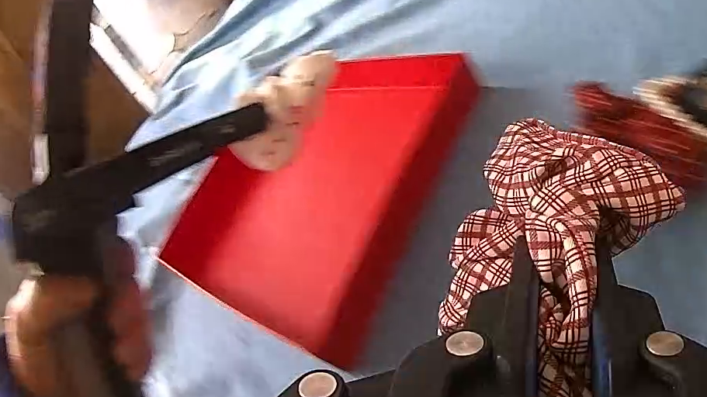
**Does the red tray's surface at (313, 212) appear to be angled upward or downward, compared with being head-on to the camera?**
up

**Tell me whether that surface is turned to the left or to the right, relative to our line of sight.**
left

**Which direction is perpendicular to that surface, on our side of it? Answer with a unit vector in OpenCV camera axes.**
(-0.55, -0.54, -0.64)

